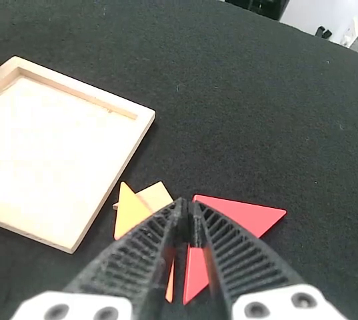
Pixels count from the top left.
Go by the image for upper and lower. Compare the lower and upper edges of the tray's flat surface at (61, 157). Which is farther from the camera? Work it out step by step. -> Normal (right, down, forward): [0.12, -0.53, -0.84]
Result: Upper.
